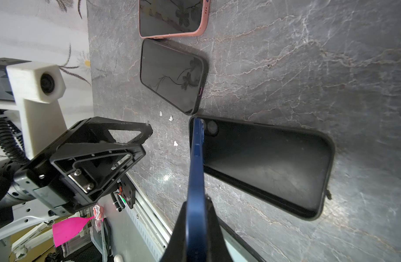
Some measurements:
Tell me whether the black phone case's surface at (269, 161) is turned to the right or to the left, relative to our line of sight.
to the left
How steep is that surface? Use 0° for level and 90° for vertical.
1°
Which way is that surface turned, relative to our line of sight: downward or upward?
downward
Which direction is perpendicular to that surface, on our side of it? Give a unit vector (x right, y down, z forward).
x=-0.67, y=0.17, z=-0.72
